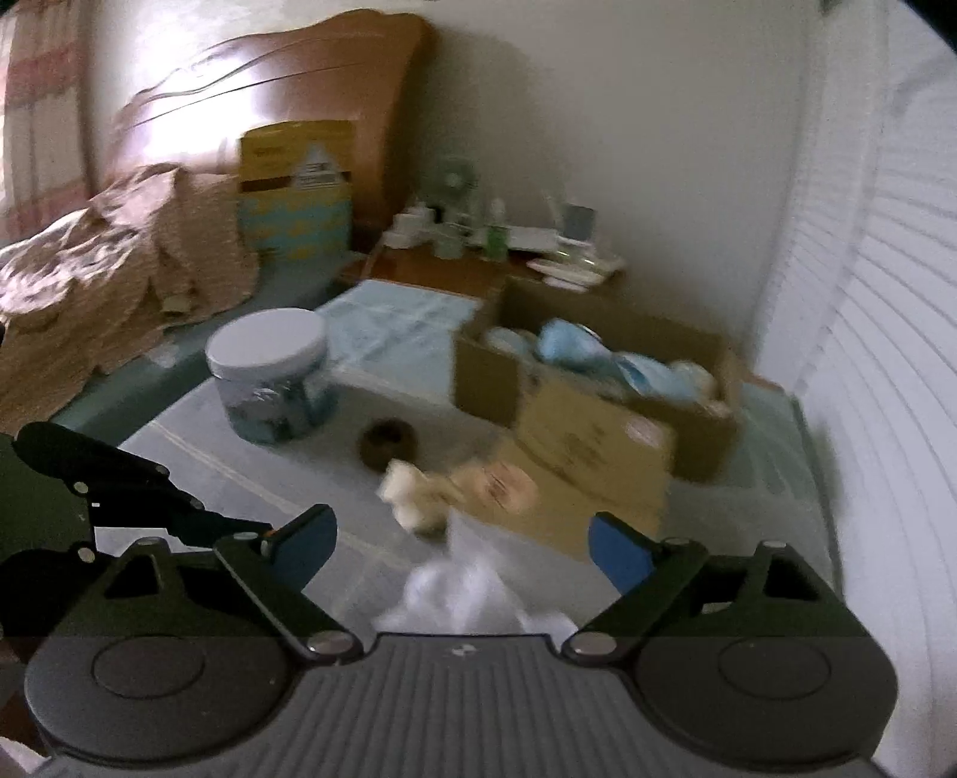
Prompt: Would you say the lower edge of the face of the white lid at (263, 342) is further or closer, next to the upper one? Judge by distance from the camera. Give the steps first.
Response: Normal (right, down, forward): (0.06, -0.82, -0.57)
Result: Closer

